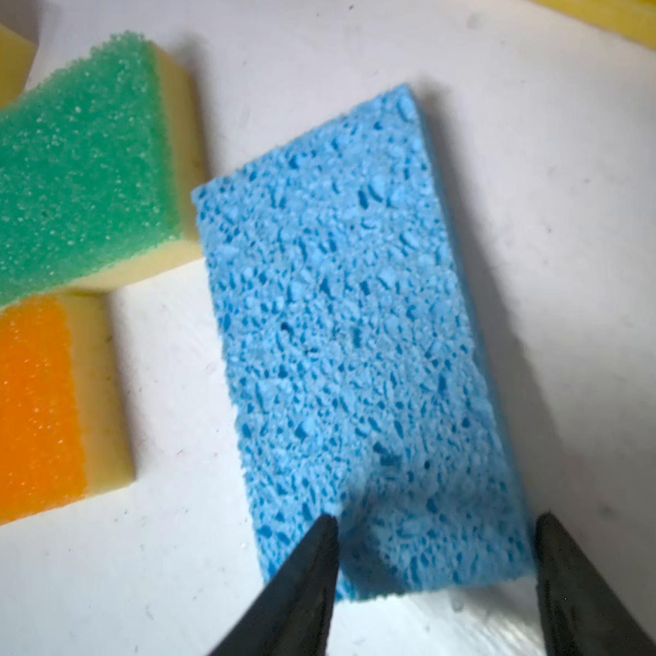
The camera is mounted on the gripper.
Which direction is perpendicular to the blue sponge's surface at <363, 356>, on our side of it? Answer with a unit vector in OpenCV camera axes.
(-0.52, -0.02, -0.85)
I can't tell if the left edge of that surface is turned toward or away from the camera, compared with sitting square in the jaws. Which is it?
away
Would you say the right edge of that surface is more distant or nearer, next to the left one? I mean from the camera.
nearer
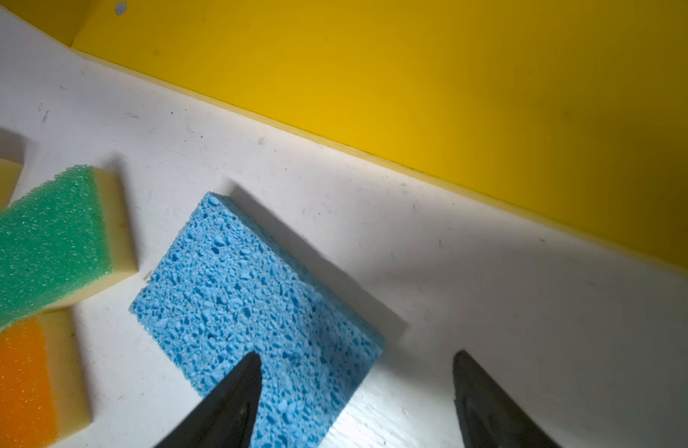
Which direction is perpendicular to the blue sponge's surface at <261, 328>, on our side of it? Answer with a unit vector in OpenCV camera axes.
(-0.24, -0.12, -0.96)
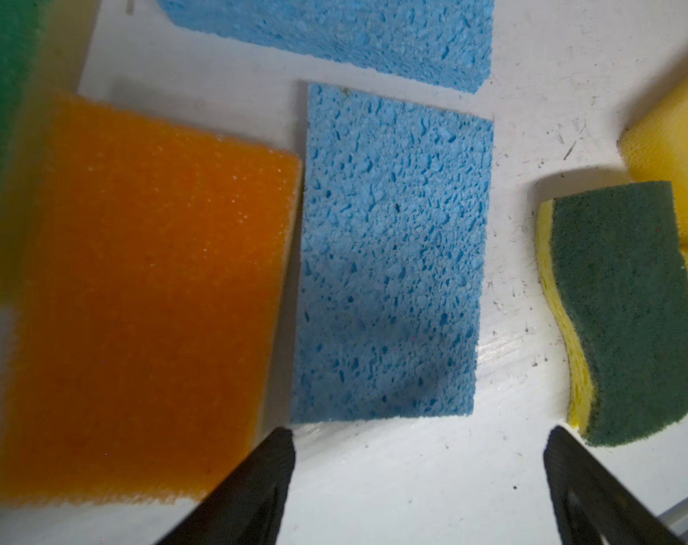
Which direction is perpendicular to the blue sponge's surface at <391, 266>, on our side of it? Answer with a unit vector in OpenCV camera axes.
(0.01, 0.06, -1.00)
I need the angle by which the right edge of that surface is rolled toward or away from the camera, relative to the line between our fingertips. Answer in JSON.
{"direction": "away", "degrees": 13}
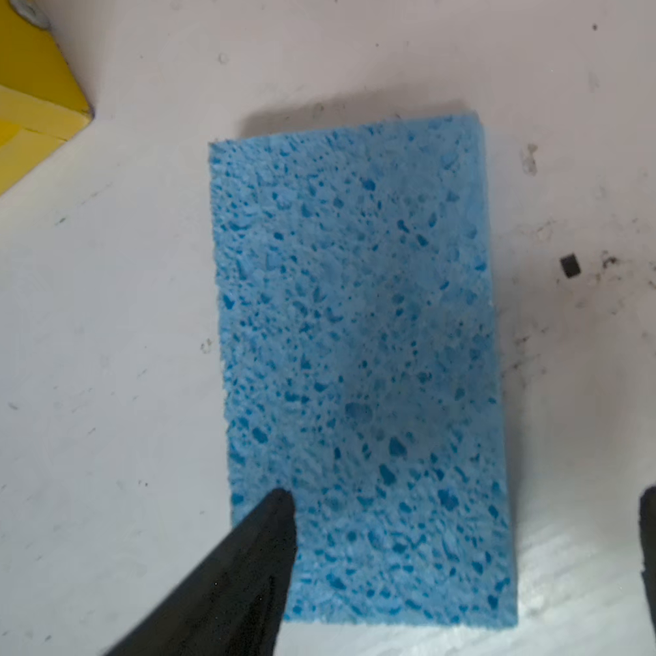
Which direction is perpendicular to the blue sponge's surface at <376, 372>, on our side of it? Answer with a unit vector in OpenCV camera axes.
(-0.41, 0.11, -0.91)
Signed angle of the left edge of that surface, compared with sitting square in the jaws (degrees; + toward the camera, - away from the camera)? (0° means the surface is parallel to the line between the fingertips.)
-7
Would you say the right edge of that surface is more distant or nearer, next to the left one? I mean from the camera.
nearer
